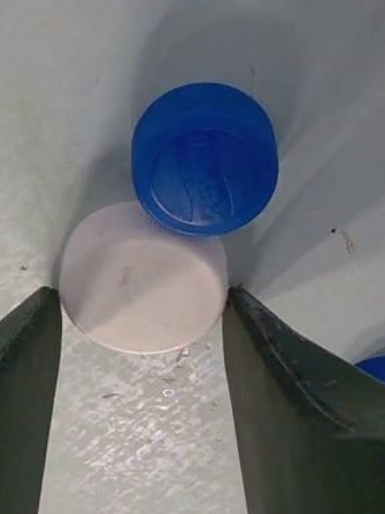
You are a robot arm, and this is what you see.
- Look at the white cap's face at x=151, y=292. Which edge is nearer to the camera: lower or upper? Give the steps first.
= Normal (right, down, forward): x=0.05, y=0.49, z=-0.87
Result: upper
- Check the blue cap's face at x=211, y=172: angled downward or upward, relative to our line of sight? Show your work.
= Normal (right, down, forward): x=0.11, y=0.46, z=-0.88
Result: down
